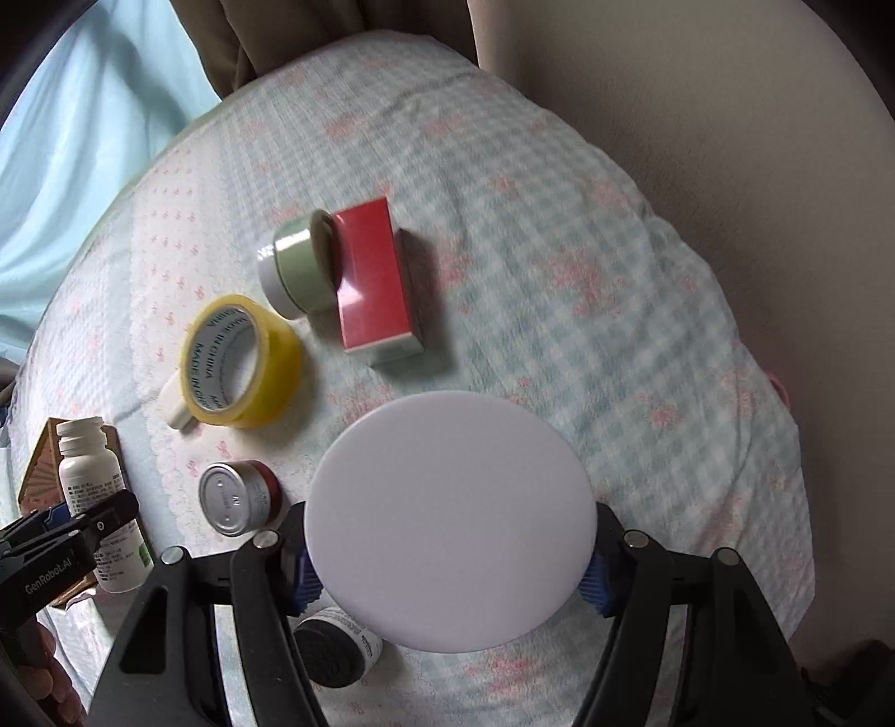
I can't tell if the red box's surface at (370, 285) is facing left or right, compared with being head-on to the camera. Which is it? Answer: left
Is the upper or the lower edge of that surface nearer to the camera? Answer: lower
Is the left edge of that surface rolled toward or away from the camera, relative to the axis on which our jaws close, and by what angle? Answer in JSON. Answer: {"direction": "away", "degrees": 6}
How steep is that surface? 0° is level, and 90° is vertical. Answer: 1 degree
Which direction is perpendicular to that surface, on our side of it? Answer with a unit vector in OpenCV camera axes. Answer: [-0.11, -0.19, -0.98]
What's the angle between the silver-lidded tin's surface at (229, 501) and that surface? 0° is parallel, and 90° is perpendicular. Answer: 2 degrees
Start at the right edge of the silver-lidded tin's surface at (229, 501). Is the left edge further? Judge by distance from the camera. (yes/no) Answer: yes
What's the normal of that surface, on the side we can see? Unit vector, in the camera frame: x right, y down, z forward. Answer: [-0.07, -0.19, -0.98]
